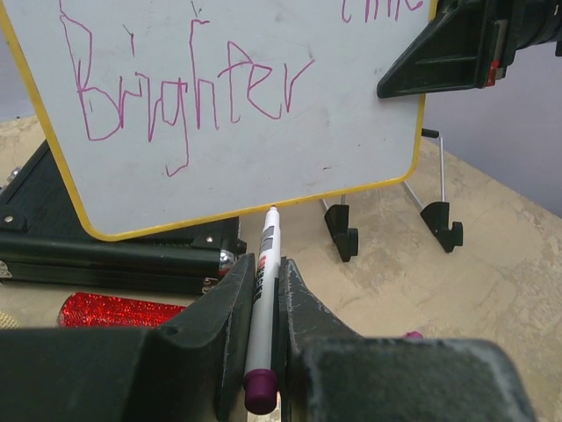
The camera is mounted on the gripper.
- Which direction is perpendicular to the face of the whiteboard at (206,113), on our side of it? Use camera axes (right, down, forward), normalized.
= (0.32, 0.38, -0.87)
